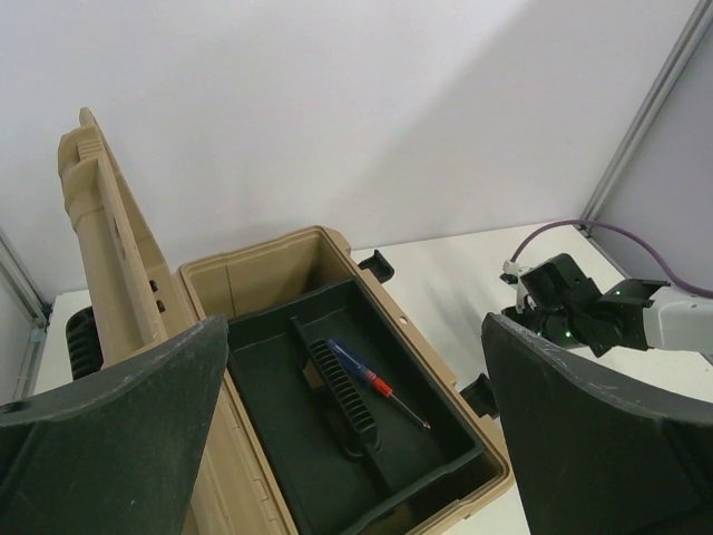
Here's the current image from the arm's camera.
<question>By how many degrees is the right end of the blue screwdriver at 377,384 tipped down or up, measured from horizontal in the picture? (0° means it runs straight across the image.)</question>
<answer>40 degrees down.</answer>
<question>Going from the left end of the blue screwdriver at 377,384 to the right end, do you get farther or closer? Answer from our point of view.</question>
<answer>Closer.</answer>
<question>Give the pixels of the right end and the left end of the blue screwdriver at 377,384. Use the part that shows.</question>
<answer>430,428 and 326,342</answer>
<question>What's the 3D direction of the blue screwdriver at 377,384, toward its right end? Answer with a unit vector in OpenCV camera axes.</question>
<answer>[0.74, 0.53, -0.41]</answer>
